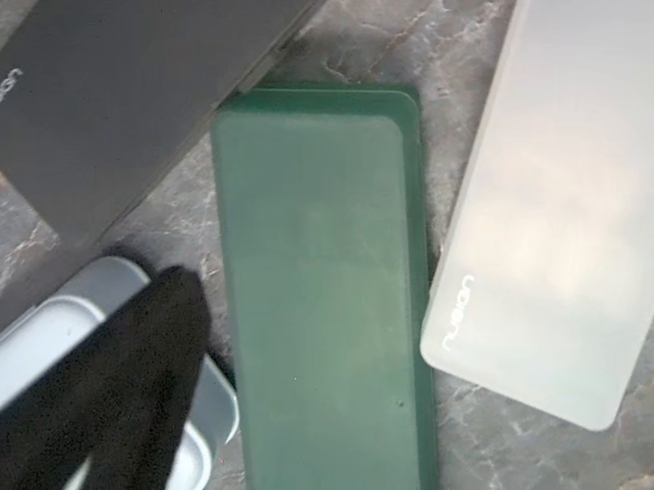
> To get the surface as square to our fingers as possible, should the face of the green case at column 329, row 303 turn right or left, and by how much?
turn it 5° right
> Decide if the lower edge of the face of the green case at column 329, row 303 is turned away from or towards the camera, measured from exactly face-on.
away
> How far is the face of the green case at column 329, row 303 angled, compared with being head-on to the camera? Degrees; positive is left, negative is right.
20
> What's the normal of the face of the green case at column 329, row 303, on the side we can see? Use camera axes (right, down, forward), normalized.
[-0.28, 0.53, -0.80]
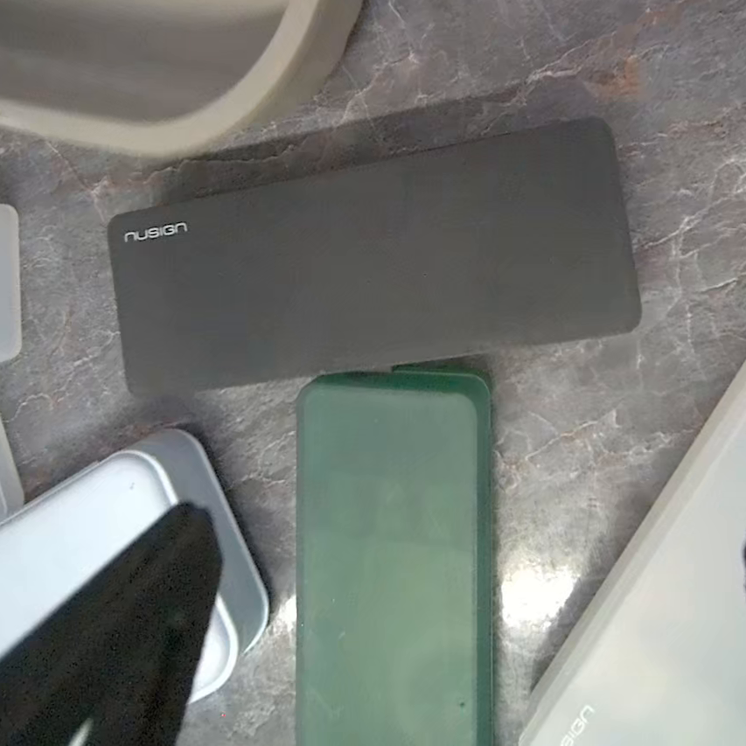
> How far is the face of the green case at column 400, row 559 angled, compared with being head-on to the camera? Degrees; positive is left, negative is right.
19
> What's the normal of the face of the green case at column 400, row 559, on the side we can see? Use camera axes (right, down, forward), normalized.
[-0.34, 0.20, -0.92]
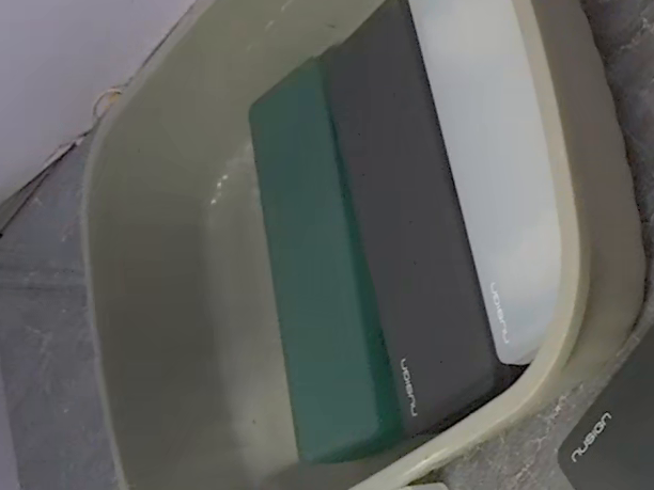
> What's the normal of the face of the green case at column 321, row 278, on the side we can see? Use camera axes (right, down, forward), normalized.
[-0.86, -0.10, -0.50]
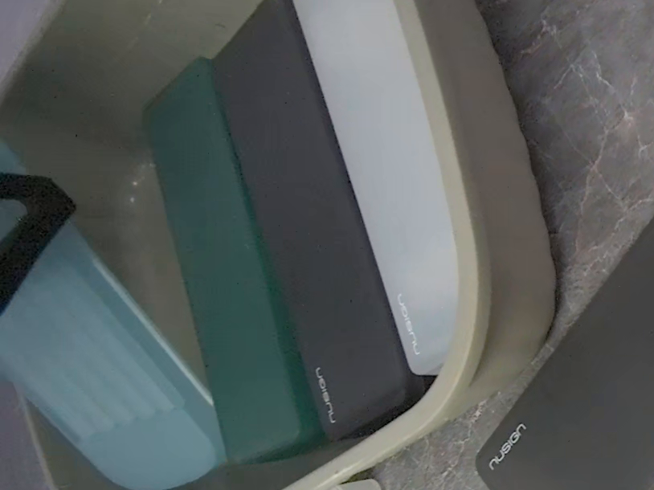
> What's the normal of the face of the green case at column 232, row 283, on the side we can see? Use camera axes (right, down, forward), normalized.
[-0.86, -0.07, -0.51]
